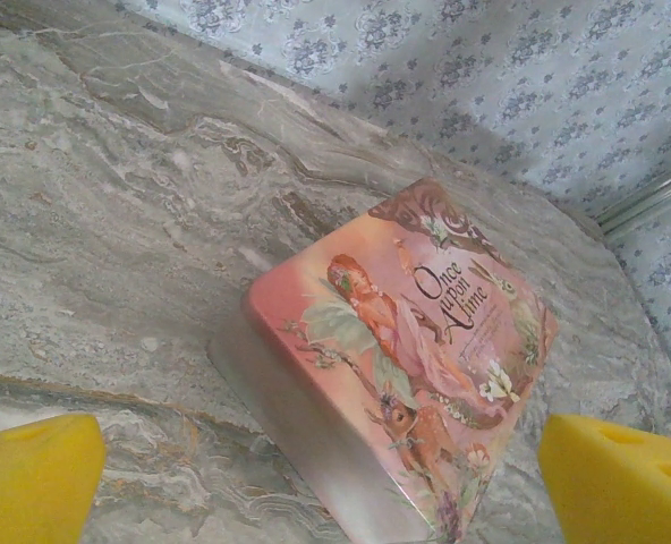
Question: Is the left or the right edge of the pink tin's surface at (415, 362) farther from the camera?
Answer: the right edge

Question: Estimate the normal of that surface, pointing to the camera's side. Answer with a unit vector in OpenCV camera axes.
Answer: (0.52, -0.49, -0.70)

